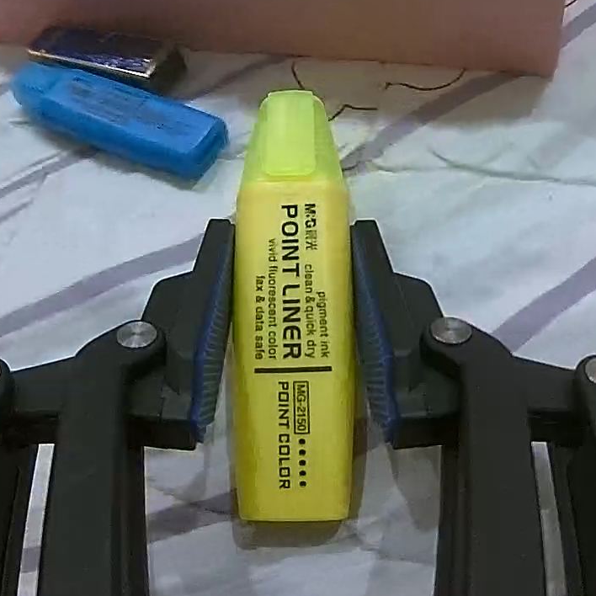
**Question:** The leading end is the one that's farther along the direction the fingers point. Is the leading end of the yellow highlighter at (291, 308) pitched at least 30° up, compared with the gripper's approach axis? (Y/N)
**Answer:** Y

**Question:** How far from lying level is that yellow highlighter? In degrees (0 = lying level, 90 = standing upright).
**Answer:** 11°

